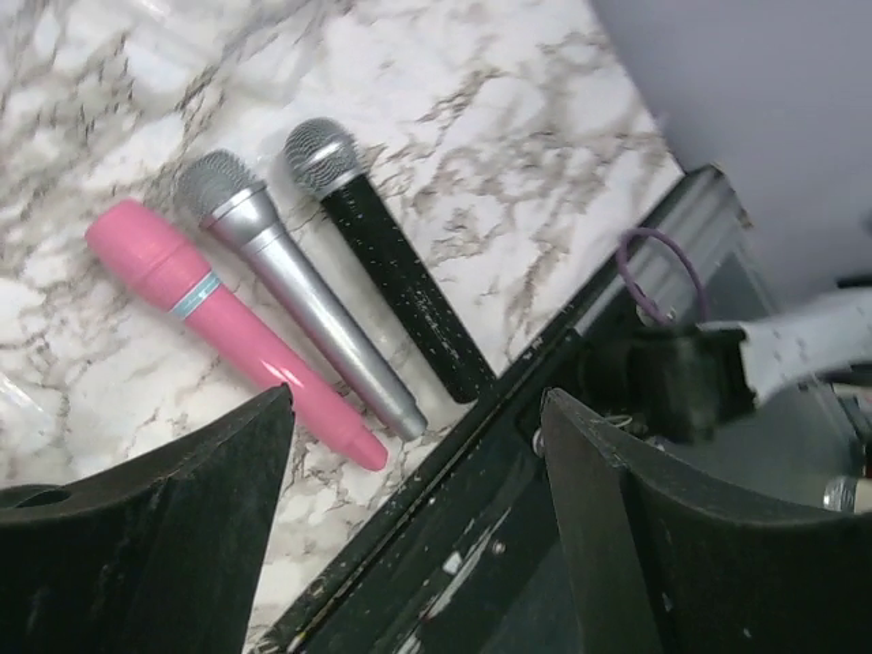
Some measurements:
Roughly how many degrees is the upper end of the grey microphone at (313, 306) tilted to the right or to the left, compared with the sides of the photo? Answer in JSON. {"direction": "left", "degrees": 39}
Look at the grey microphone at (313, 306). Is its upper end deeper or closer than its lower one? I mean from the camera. closer
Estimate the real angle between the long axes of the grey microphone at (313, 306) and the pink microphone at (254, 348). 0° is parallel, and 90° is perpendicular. 7 degrees
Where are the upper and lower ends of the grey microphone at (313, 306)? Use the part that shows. (196, 160) and (418, 437)
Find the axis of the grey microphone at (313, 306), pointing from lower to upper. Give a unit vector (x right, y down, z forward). [-0.55, -0.77, -0.33]
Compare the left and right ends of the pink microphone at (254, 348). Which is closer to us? left
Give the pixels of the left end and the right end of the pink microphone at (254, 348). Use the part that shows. (102, 214) and (386, 463)
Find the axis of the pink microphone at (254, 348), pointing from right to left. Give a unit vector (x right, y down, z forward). [-0.63, -0.68, -0.37]
